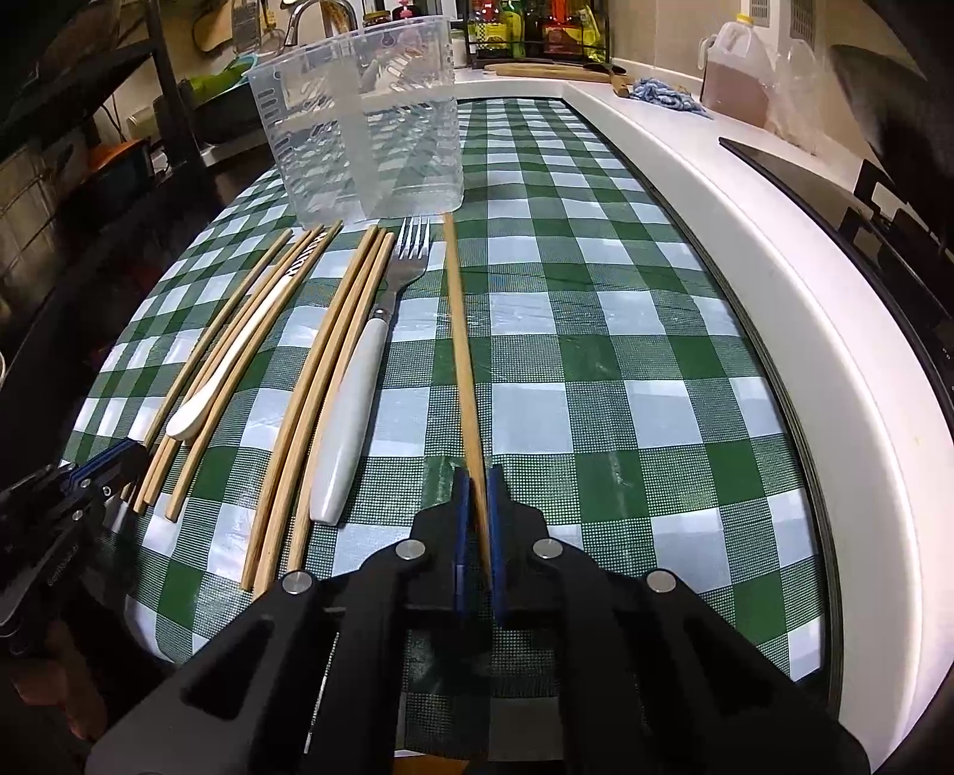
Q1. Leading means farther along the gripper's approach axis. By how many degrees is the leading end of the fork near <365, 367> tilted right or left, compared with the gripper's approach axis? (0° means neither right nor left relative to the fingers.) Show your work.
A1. Ends: upper <424, 217>; lower <320, 522>
Axis, lower to upper (right, down, forward): [0.06, -0.77, 0.63]
Fingers: [0.00, -0.25, 0.97]
Result: 4 degrees right.

